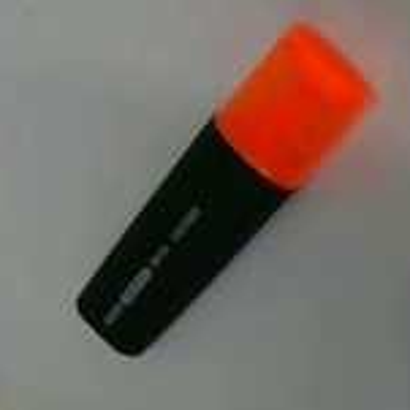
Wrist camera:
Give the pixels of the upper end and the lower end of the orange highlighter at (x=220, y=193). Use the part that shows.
(x=336, y=48) and (x=103, y=340)
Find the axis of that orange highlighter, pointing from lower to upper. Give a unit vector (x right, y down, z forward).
(0.54, -0.69, -0.48)
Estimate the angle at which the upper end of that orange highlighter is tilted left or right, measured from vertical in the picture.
right by 39°
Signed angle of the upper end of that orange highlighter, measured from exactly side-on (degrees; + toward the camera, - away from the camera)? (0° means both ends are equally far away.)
29
